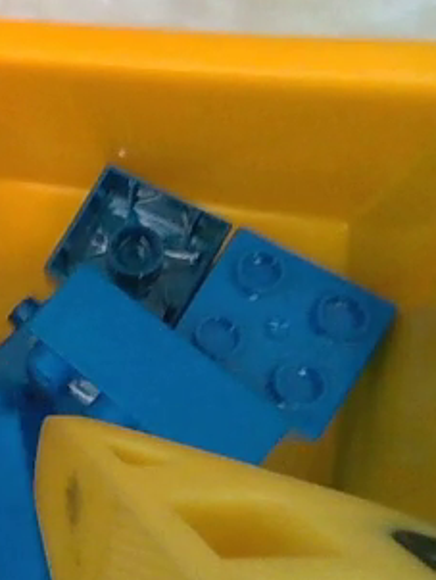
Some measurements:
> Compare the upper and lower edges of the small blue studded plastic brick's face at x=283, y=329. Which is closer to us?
Lower.
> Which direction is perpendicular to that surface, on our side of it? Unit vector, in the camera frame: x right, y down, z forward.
[0.14, -0.34, -0.93]
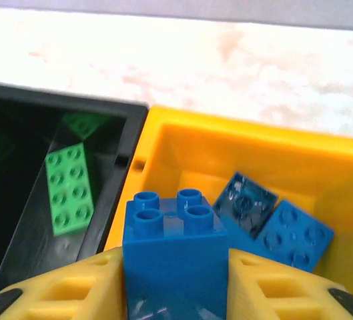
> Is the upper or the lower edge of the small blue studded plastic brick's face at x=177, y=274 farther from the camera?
Lower.
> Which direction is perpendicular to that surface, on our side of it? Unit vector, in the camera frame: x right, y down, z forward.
[0.11, 0.24, -0.96]
